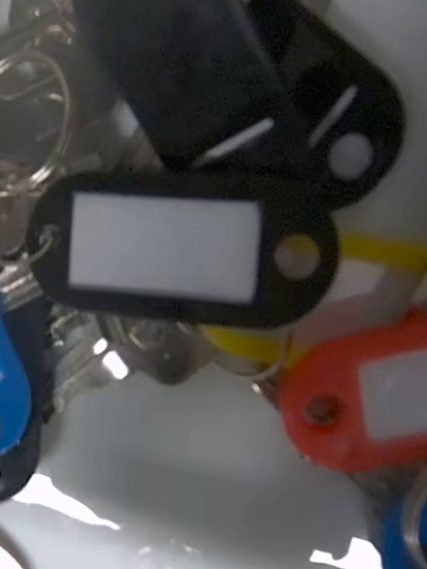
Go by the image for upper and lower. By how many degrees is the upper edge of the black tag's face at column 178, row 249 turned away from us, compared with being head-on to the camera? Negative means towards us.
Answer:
-4
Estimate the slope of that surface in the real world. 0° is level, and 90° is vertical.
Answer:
2°.
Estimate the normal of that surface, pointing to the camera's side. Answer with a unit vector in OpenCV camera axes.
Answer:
[0.02, 0.11, -0.99]
